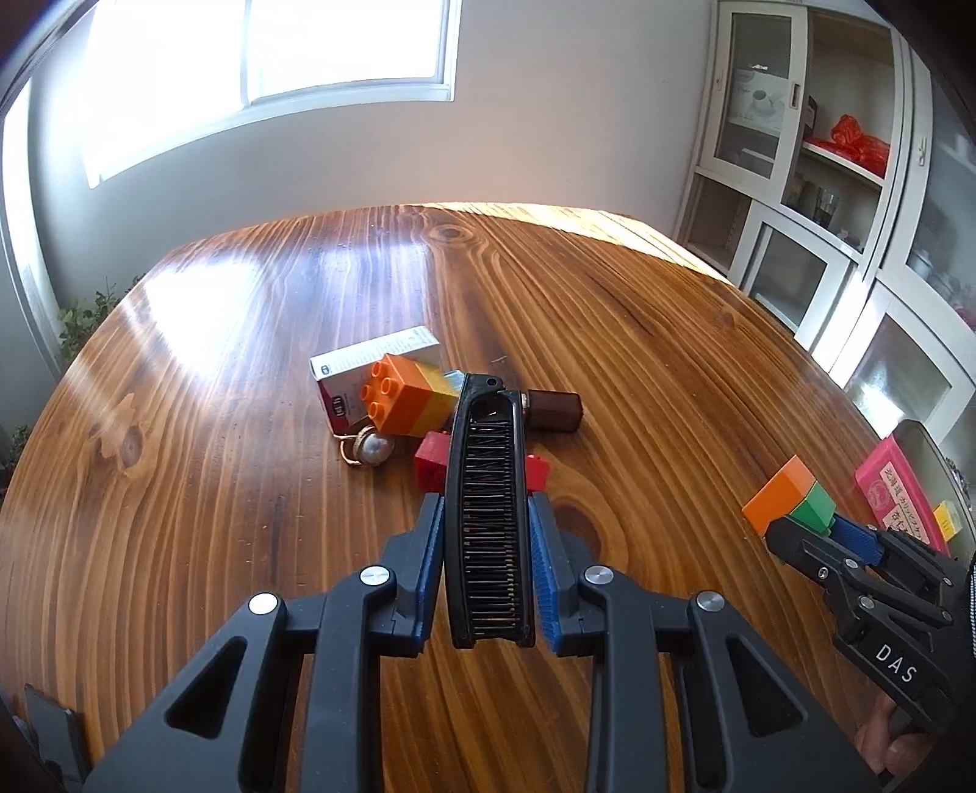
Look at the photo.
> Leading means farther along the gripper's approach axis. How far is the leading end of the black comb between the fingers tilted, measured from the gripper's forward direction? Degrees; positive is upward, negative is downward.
36
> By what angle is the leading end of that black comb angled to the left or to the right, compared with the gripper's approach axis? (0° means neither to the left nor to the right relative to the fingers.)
1° right
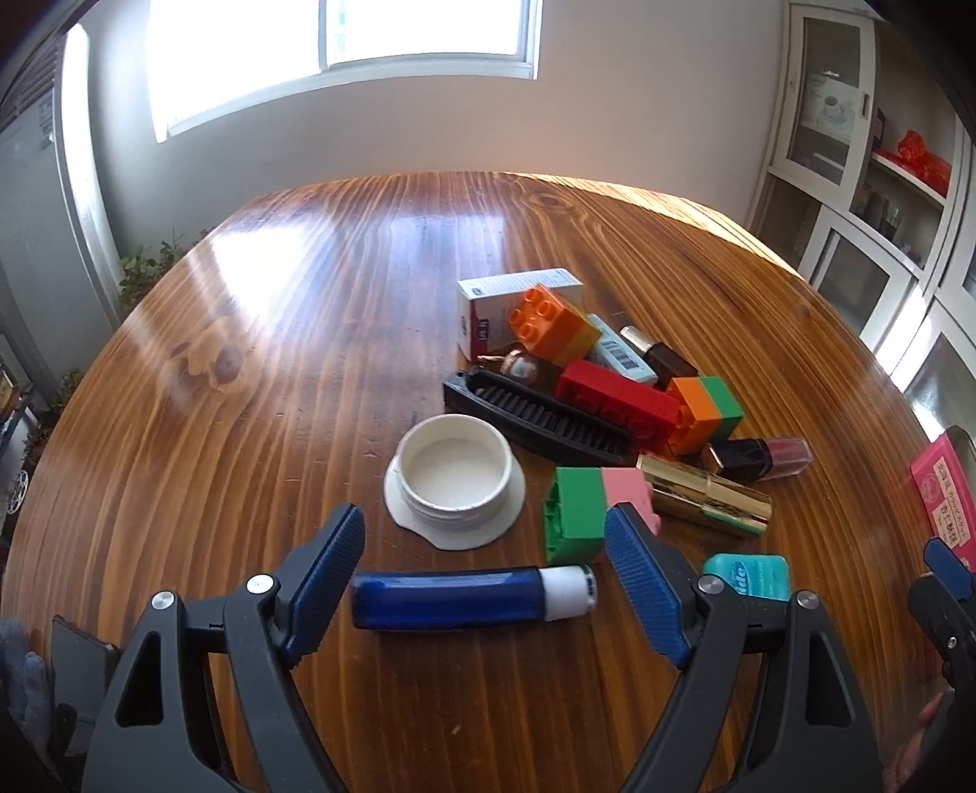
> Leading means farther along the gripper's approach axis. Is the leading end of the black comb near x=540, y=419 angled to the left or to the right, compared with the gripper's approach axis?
Left
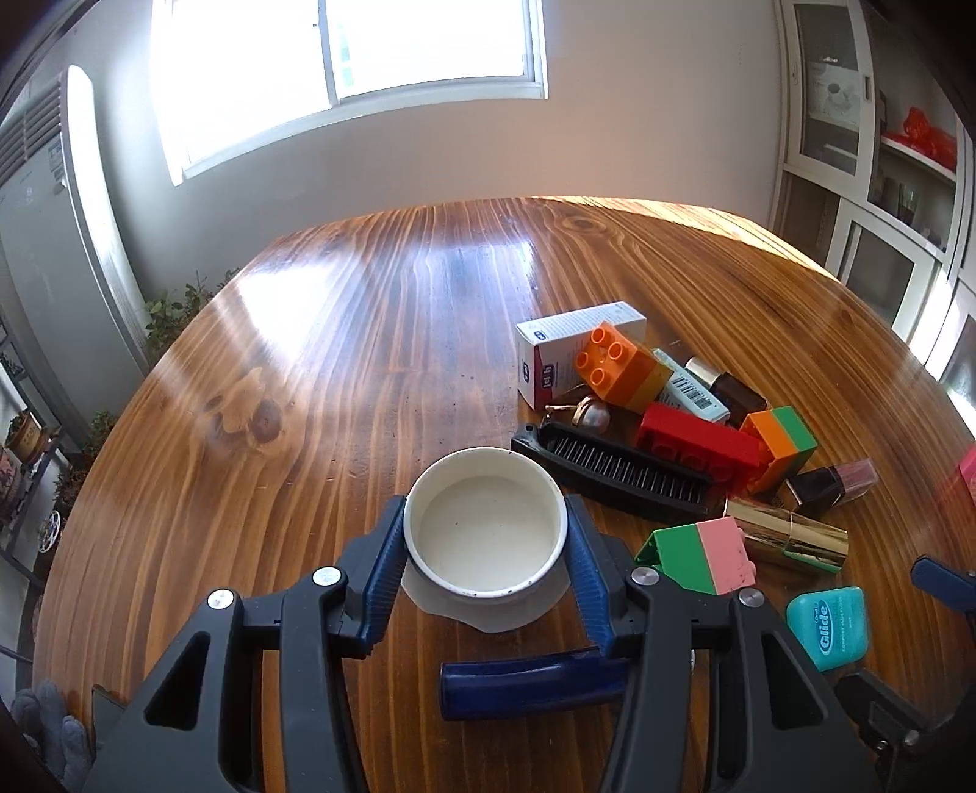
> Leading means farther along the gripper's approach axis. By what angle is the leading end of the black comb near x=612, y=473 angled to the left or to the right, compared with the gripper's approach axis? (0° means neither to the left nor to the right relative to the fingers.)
58° left
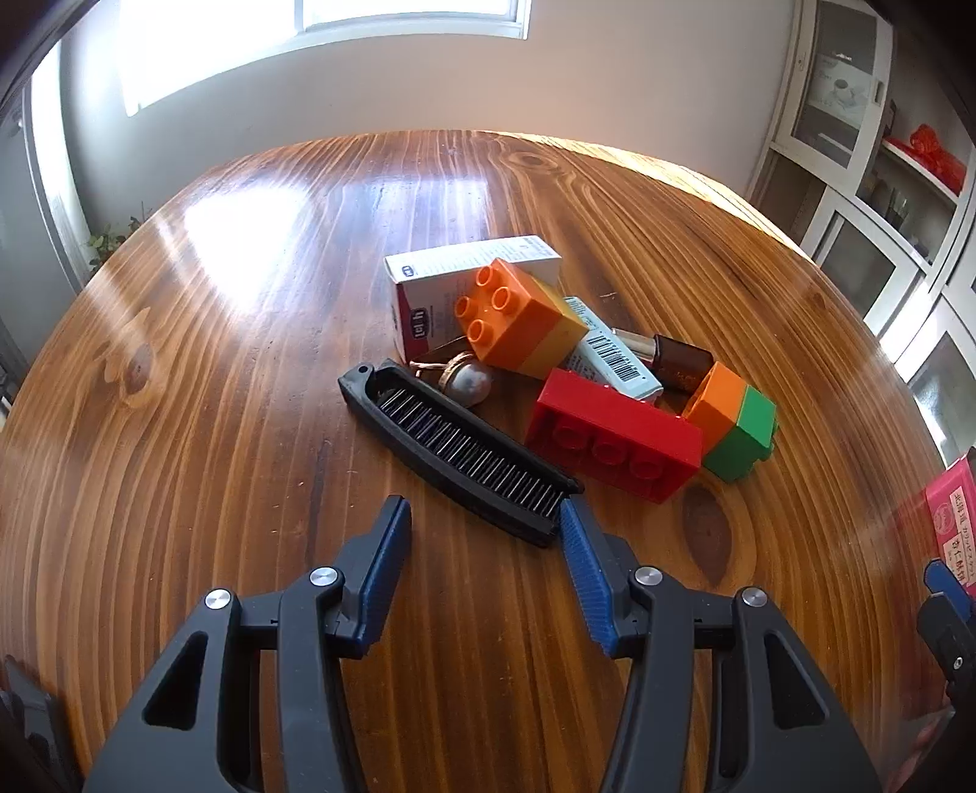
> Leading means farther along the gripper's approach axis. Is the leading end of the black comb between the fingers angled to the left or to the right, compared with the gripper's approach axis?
Left
